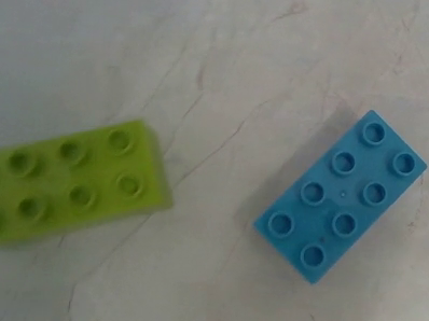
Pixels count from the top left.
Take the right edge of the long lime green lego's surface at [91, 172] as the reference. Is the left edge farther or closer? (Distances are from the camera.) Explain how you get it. Normal (right, down, forward): x=-0.11, y=-0.14, z=-0.98
Result: farther
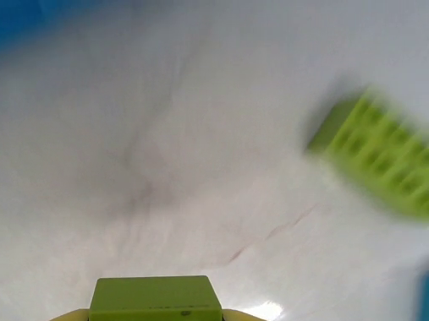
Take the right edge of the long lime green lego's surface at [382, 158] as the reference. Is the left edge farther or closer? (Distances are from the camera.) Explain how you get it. Normal (right, down, forward): x=0.21, y=0.00, z=-0.98
Result: closer
